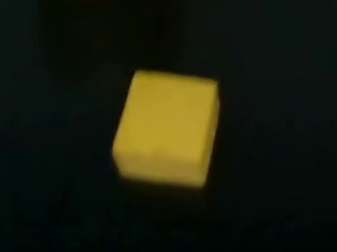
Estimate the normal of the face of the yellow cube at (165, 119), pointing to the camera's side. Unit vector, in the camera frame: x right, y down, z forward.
[-0.06, -0.41, -0.91]
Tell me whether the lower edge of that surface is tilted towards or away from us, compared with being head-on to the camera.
Towards us
